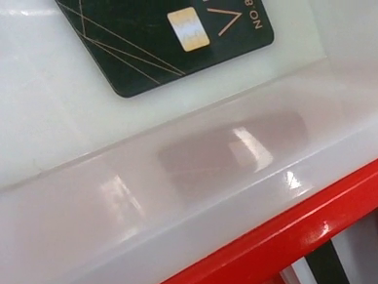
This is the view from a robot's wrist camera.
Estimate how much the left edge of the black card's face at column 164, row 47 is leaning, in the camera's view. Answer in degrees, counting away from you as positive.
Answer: -12
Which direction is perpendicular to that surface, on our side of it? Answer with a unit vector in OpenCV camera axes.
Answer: x=0.25, y=0.15, z=-0.96
